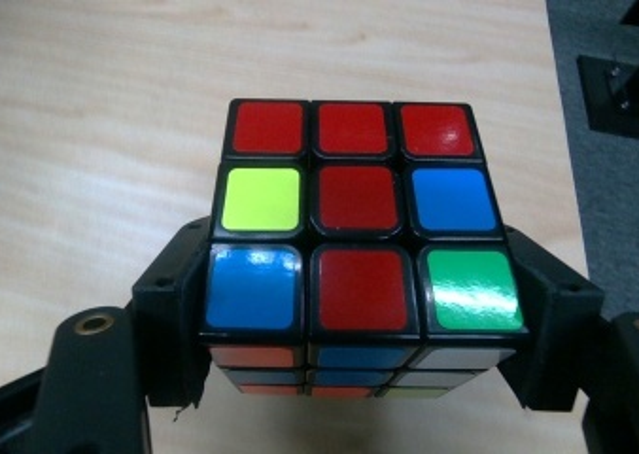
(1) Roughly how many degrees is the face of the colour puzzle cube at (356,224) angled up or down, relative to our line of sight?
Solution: 29 deg up.
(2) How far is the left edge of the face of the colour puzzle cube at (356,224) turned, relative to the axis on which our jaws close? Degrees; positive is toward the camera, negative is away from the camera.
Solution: -1
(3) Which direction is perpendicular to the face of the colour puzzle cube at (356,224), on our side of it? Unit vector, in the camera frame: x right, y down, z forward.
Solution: (0.02, -0.47, -0.88)
